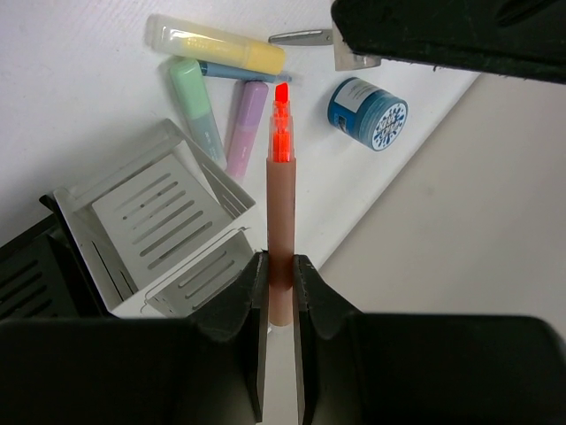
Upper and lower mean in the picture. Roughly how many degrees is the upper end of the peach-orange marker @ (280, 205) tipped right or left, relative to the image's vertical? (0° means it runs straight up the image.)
0 degrees
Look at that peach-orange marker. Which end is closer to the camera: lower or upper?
upper
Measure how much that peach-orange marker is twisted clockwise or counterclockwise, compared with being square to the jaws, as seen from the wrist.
0 degrees
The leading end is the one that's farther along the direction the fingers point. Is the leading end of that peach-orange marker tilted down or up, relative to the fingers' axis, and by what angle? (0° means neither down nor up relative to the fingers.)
up by 62 degrees
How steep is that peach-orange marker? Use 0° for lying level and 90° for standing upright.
20 degrees
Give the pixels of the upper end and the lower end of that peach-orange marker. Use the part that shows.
(280, 83) and (281, 325)
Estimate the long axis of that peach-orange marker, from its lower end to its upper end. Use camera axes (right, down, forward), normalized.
[0.00, -0.93, -0.36]
